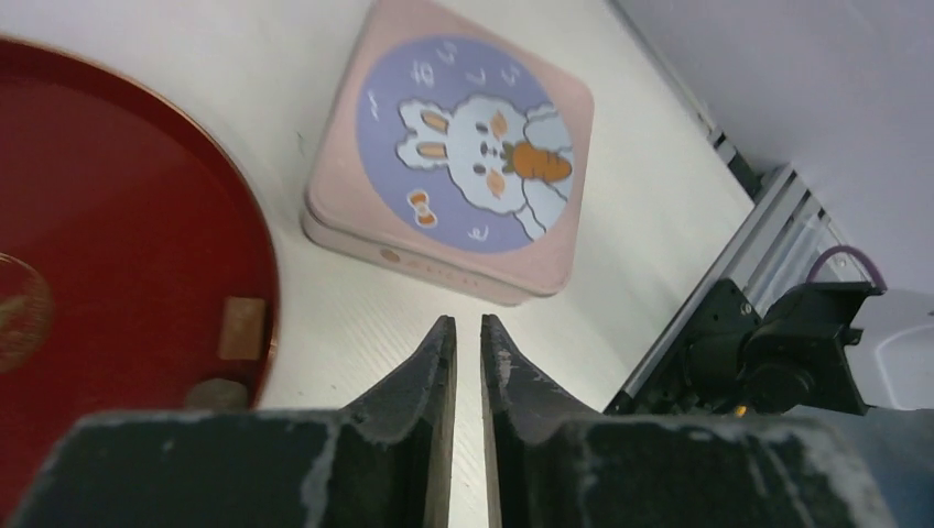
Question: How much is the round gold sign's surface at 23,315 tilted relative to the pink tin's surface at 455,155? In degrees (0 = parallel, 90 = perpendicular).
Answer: 1 deg

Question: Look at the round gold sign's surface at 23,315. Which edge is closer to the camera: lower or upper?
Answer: lower

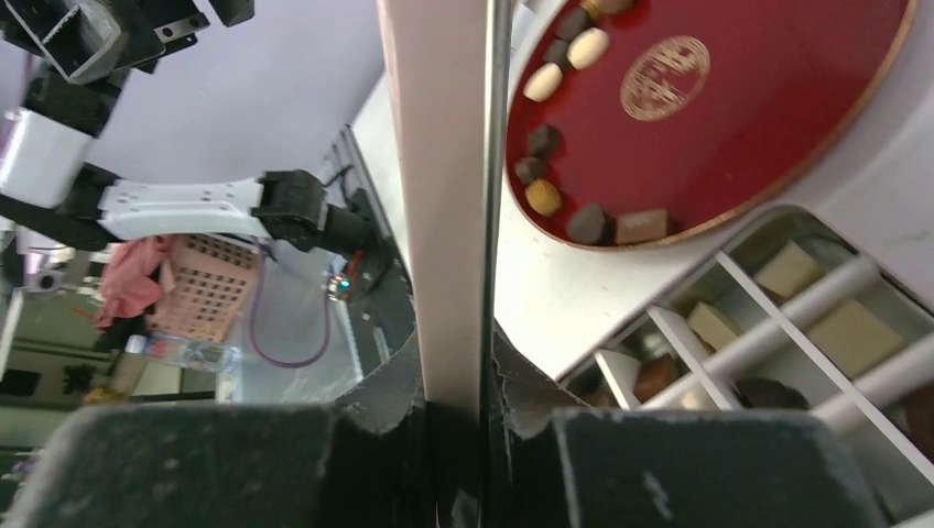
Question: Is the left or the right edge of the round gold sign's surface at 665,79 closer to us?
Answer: right

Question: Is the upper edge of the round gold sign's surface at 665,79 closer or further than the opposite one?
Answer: further

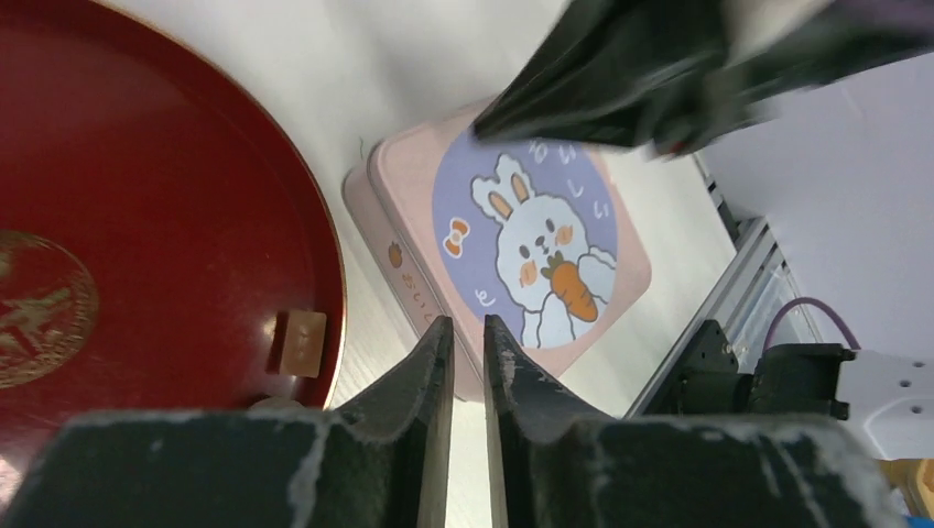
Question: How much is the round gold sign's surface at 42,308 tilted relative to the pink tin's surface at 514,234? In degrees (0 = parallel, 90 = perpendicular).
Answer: 2 deg

